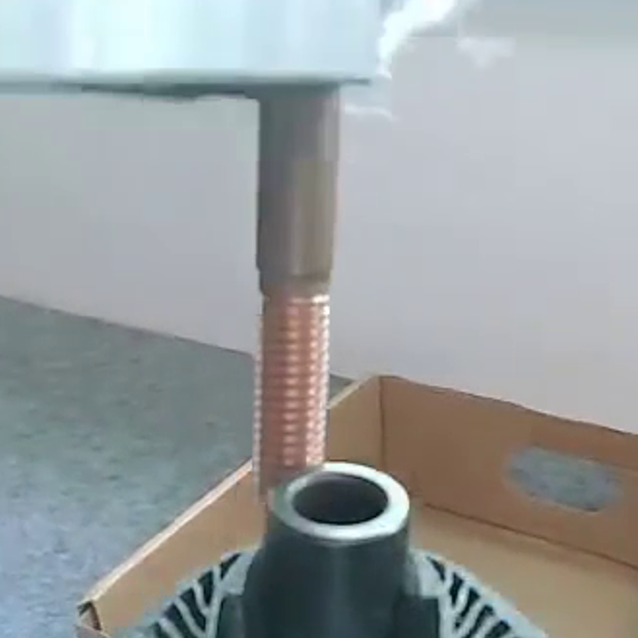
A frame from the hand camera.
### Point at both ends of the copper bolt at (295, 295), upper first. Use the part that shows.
(300, 86) and (290, 492)

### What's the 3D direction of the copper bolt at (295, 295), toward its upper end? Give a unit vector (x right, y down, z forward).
(0.04, -0.94, -0.34)

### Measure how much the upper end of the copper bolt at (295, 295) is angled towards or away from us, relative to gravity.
2° away

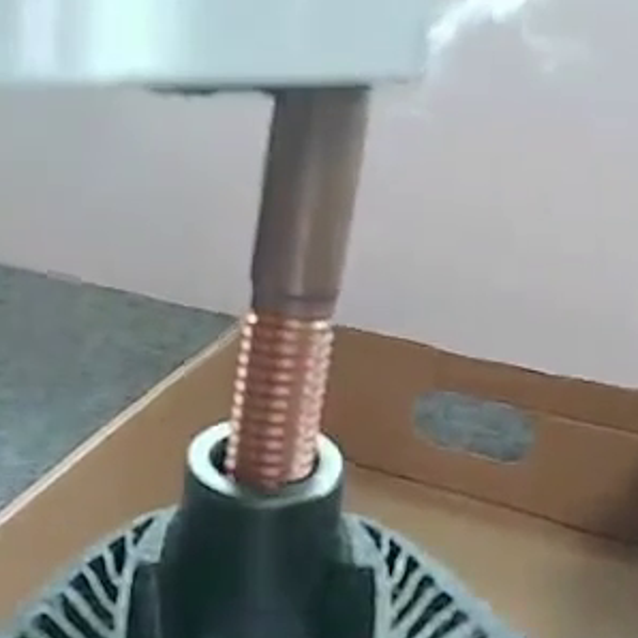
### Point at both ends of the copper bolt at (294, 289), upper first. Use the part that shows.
(324, 82) and (264, 491)

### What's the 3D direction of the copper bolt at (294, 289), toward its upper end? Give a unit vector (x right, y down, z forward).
(0.15, -0.94, -0.31)

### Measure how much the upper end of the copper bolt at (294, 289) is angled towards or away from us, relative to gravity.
7° away

